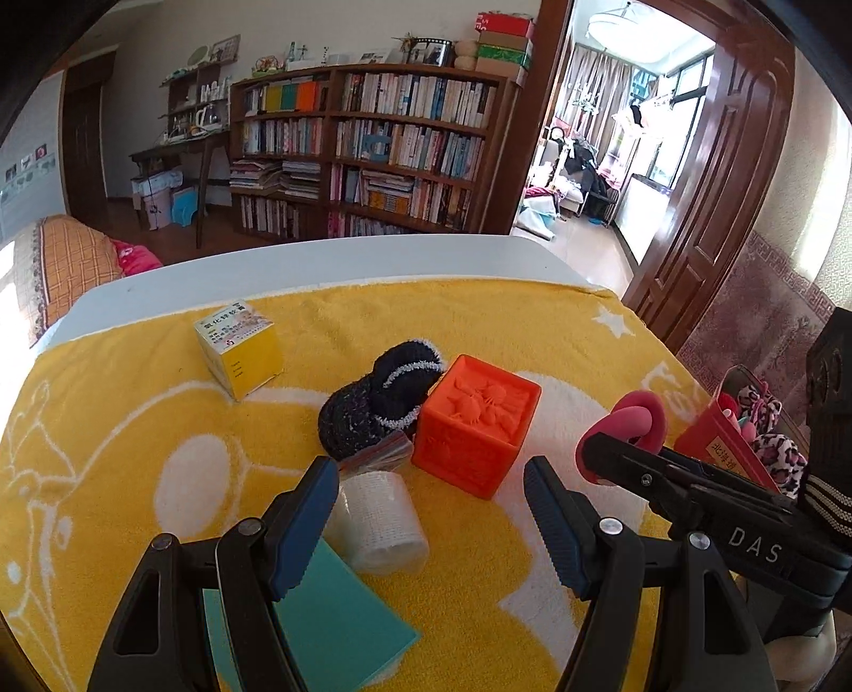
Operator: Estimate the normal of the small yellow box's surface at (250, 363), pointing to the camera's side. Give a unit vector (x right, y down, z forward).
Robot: [0.81, 0.43, -0.39]
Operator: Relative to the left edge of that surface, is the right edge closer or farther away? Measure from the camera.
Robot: farther away
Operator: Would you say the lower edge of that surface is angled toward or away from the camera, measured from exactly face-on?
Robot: away
